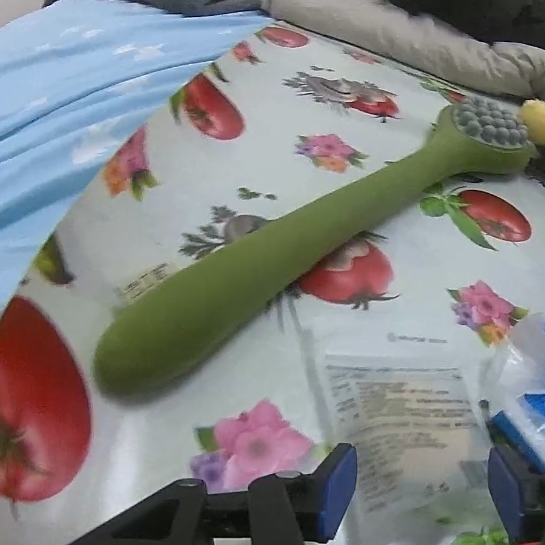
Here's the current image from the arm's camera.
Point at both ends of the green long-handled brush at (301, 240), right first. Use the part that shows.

(519, 116) and (103, 392)

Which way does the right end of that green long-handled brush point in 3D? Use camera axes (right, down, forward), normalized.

[0.66, -0.46, 0.60]

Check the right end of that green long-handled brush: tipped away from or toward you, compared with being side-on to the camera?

away

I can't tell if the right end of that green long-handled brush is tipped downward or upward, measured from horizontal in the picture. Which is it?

up

